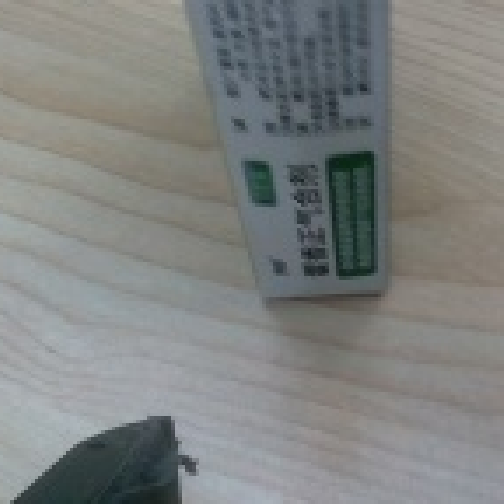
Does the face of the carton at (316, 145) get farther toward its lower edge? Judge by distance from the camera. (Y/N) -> Y
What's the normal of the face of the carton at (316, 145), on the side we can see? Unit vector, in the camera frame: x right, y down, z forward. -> (-0.02, 0.81, -0.59)
